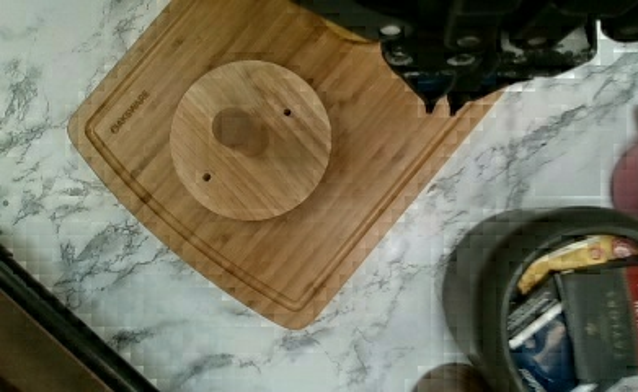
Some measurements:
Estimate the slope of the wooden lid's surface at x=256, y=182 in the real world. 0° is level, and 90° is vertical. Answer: 1°.
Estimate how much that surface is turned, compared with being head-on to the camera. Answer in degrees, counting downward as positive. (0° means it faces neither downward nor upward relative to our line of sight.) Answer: -4
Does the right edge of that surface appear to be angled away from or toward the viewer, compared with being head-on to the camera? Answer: Toward the viewer.
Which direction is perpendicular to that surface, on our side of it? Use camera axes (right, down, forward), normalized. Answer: x=-0.08, y=-0.04, z=-1.00
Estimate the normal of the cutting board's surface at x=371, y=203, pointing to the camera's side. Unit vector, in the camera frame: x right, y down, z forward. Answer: x=-0.08, y=-0.05, z=-1.00
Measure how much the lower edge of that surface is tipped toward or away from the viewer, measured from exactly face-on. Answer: Toward the viewer by 2°.
